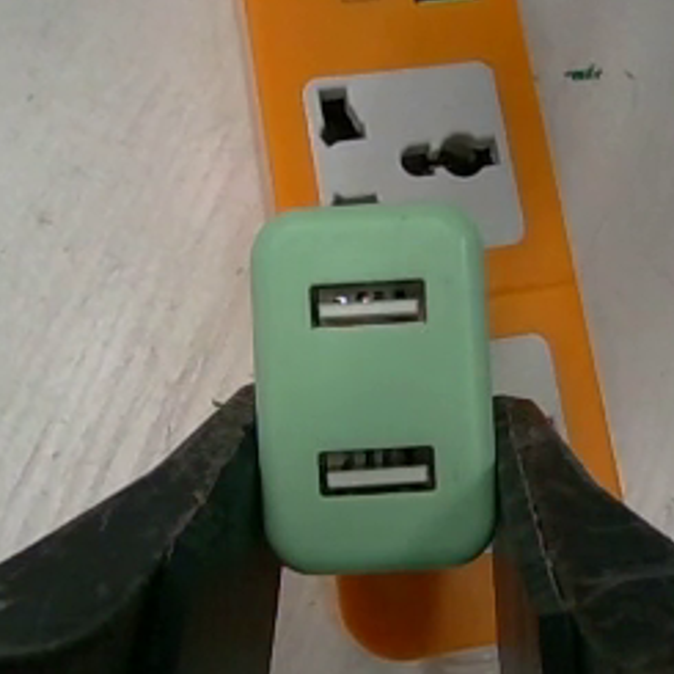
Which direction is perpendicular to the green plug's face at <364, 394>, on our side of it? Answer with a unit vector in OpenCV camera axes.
(-0.02, -0.06, -1.00)

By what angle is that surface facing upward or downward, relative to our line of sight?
0 degrees

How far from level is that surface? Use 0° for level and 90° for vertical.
10 degrees

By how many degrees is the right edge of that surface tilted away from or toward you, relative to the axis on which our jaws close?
away by 5 degrees

